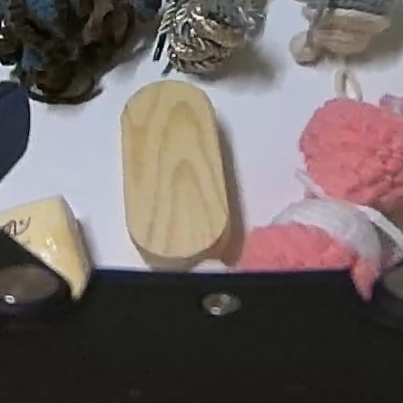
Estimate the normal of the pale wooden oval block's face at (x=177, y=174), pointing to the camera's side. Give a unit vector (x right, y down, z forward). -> x=-0.12, y=-0.42, z=-0.90
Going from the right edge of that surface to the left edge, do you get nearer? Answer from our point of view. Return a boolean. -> False
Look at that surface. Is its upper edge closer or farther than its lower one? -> Farther
